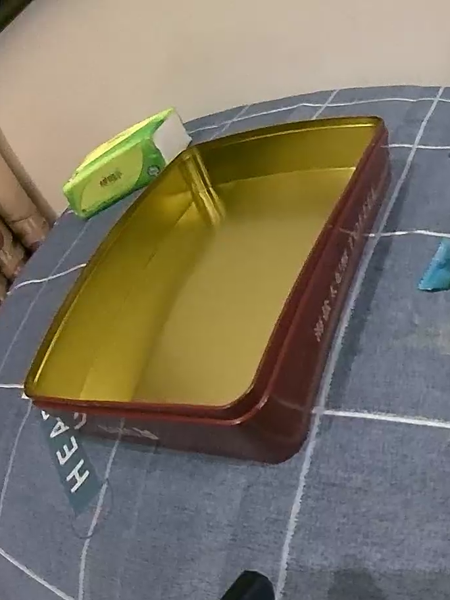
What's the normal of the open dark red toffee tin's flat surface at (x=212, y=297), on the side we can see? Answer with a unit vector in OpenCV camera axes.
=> x=-0.43, y=-0.65, z=-0.63
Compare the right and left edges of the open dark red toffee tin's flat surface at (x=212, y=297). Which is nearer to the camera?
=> right
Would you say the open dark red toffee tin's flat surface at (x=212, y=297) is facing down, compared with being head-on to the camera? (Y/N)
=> N
